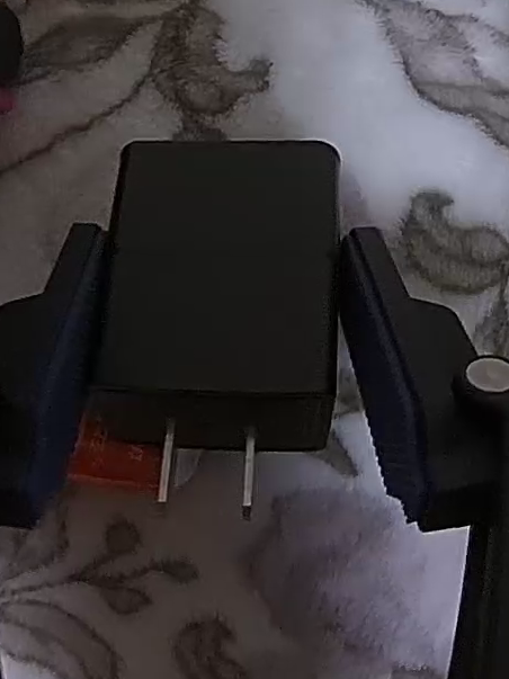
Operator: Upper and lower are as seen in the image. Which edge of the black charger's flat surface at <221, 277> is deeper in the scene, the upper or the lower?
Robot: upper
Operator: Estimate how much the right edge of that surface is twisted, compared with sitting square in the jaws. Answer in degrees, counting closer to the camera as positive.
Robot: 3
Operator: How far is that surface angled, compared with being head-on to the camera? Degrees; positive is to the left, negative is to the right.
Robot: 3
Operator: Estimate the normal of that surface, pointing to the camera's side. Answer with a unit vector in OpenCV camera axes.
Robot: [-0.01, -0.44, -0.90]
